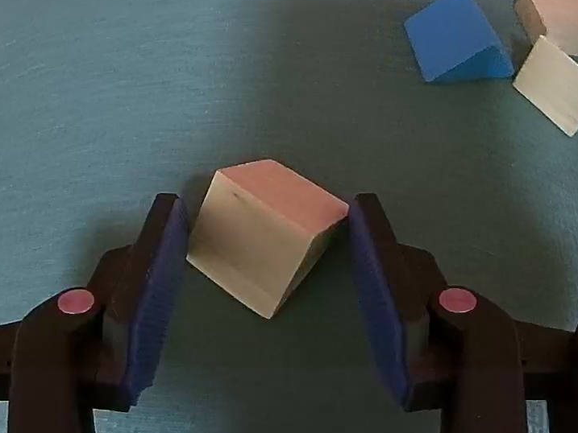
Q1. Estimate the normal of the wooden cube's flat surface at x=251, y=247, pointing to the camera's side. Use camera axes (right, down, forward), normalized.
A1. (-0.39, 0.29, -0.87)

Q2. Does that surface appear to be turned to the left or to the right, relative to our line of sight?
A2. left

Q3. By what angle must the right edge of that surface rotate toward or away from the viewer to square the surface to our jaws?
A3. turn it away from the viewer by 26 degrees

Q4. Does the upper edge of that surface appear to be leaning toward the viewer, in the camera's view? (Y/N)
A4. Y

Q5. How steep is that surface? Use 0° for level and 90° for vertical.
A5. 49 degrees

